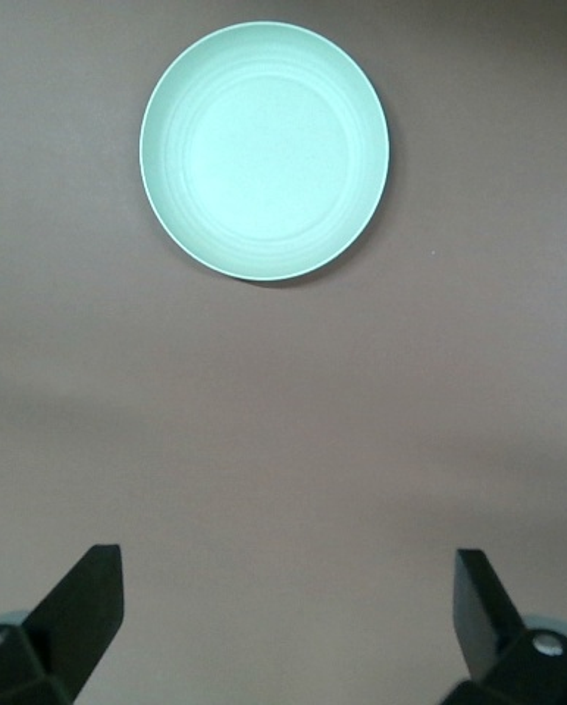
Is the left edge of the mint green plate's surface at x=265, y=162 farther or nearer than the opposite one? Farther.
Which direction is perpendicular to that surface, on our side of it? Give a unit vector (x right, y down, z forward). [-0.12, 0.12, -0.98]
